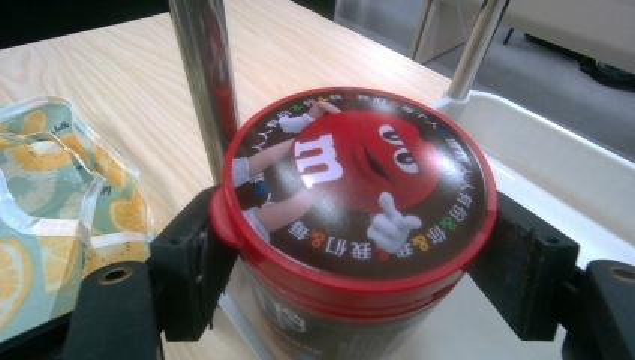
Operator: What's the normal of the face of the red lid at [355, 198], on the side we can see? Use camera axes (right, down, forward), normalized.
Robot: x=0.05, y=-0.61, z=-0.79
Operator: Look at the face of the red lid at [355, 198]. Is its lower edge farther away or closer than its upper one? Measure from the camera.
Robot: closer
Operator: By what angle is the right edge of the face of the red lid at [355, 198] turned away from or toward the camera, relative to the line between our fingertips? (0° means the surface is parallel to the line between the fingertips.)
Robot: away by 2 degrees
